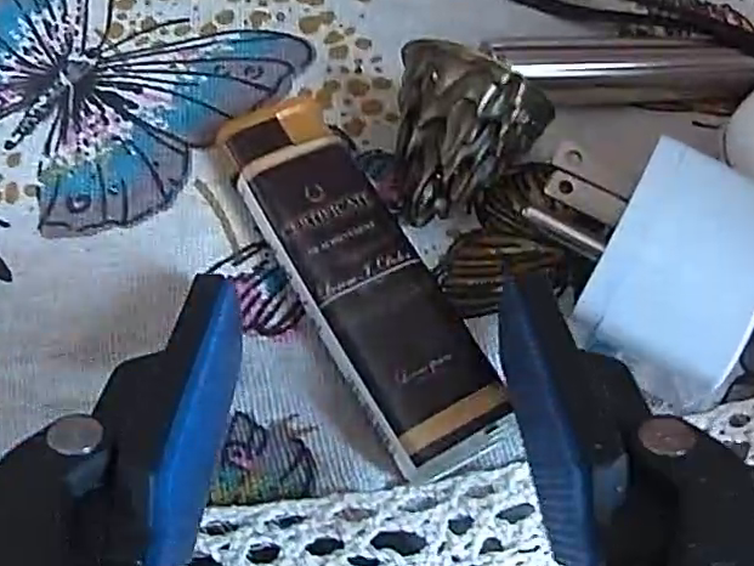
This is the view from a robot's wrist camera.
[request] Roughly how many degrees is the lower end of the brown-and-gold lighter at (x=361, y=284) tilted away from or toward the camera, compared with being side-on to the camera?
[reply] 22° toward the camera.
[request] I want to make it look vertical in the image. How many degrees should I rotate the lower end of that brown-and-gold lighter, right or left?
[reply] Turn it 32° left.
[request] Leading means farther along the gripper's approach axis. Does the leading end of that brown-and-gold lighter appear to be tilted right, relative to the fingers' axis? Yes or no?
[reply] No.
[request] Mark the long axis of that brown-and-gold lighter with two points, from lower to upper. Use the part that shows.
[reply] (x=472, y=457) and (x=254, y=107)
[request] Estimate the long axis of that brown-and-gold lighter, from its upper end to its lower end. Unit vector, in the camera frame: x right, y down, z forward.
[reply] (0.50, 0.80, -0.34)
